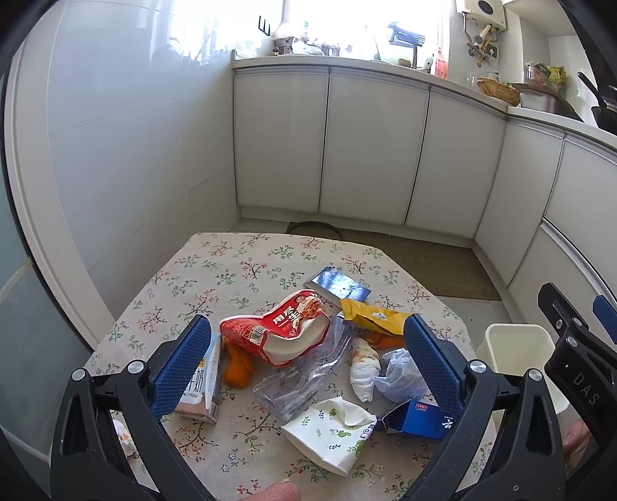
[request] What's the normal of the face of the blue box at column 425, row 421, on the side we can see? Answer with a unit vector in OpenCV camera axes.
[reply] (0.05, -0.79, -0.62)
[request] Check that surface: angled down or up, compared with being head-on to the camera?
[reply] Up.
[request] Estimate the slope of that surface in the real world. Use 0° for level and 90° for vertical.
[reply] 2°.
